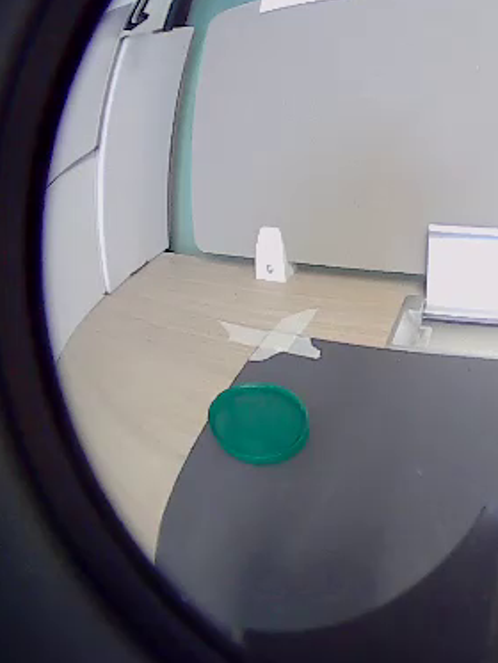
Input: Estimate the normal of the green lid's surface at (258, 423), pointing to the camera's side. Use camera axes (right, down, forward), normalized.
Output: x=-0.16, y=-0.86, z=-0.48
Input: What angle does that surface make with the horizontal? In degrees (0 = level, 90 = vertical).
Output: 1 deg
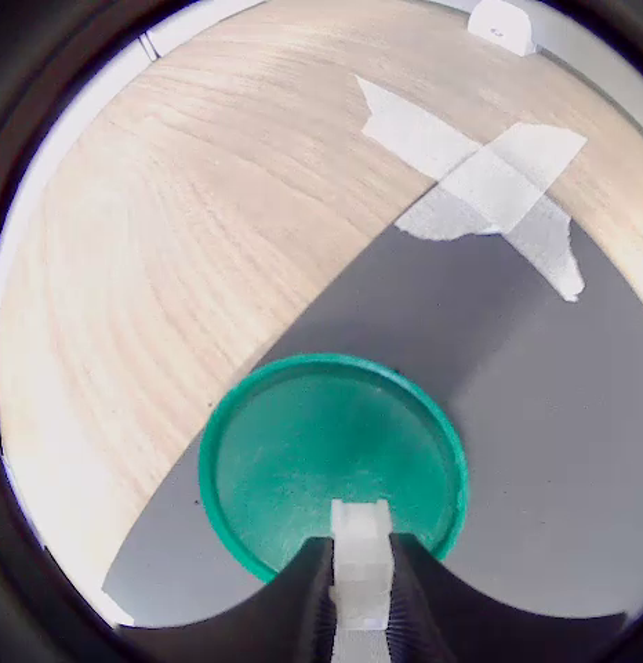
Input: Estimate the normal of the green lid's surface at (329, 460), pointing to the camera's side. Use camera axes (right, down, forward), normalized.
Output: x=-0.16, y=-0.15, z=-0.98
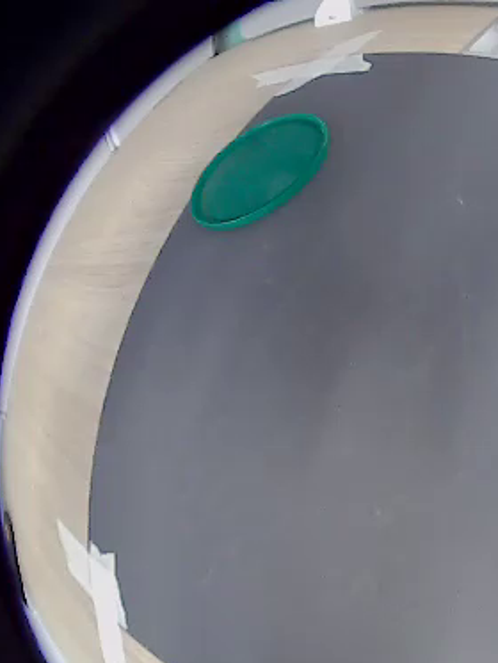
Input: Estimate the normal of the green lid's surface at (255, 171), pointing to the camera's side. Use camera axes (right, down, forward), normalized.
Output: x=-0.41, y=-0.31, z=-0.86
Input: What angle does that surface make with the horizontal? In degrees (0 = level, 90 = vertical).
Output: 1 deg
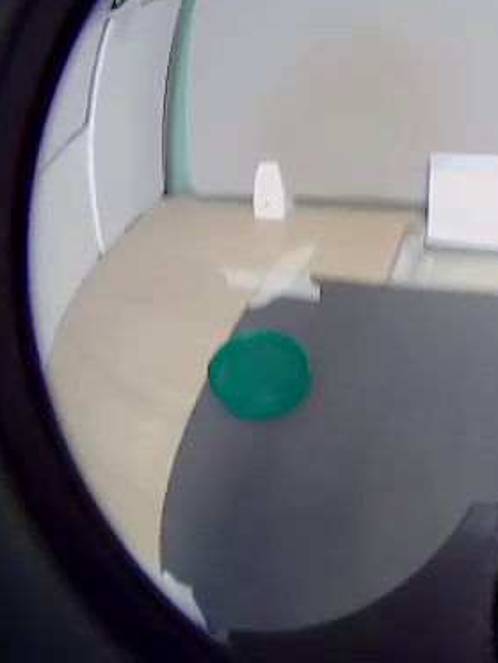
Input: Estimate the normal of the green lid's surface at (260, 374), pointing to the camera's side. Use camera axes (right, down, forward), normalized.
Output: x=-0.24, y=-0.76, z=-0.61
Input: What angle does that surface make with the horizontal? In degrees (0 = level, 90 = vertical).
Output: 1 deg
